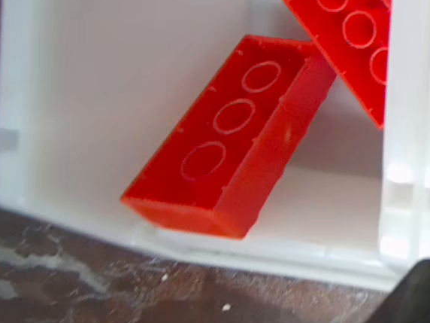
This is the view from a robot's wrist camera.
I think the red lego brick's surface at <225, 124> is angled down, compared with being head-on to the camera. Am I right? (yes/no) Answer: No
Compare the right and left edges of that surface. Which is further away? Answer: The left edge
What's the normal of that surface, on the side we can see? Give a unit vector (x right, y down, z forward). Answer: [-0.37, -0.53, -0.76]
